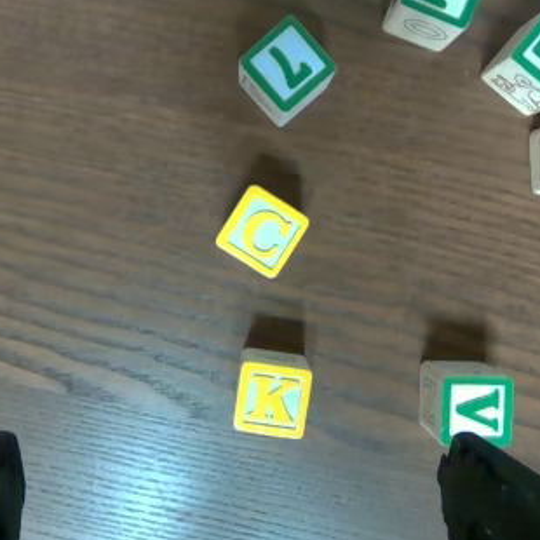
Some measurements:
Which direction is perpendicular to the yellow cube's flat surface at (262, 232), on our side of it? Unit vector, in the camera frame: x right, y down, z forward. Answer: [0.07, 0.09, -0.99]
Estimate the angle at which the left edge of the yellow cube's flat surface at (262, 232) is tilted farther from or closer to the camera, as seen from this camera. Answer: closer to the camera by 3°
